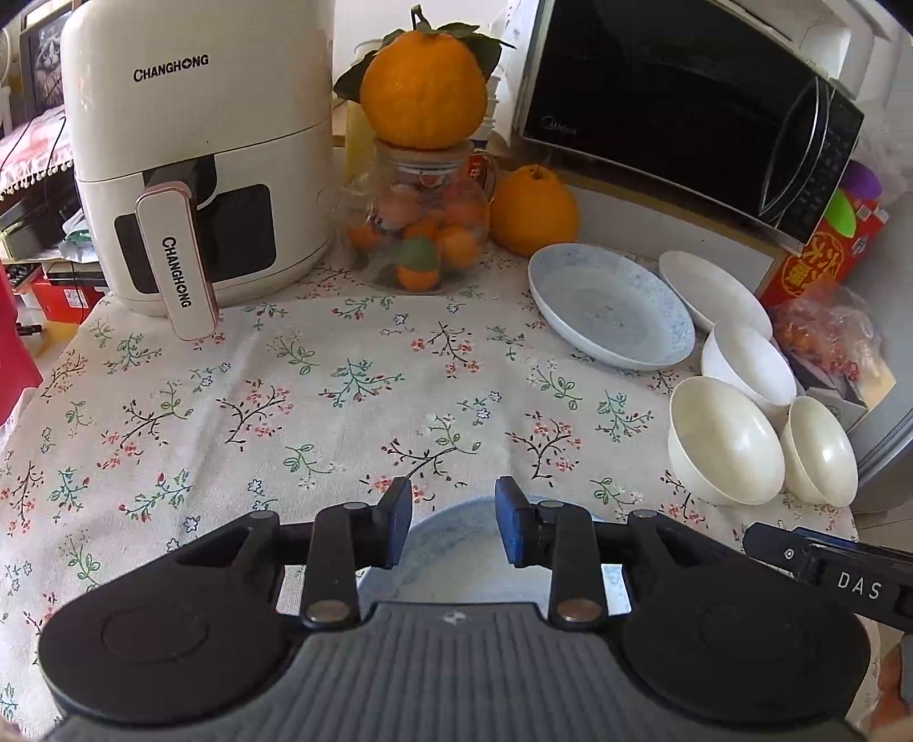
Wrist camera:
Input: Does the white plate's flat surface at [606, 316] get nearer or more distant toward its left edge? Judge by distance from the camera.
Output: Nearer
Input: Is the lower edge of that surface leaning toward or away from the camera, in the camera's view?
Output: Toward
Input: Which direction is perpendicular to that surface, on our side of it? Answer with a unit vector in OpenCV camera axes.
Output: [0.19, -0.65, -0.73]
